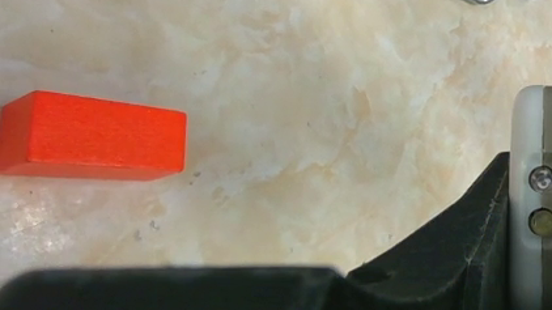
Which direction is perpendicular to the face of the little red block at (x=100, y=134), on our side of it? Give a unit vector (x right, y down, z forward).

[0.58, -0.14, -0.80]

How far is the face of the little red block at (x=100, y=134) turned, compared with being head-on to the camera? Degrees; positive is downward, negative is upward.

-10

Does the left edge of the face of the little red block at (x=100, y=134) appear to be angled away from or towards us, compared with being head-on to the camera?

towards us

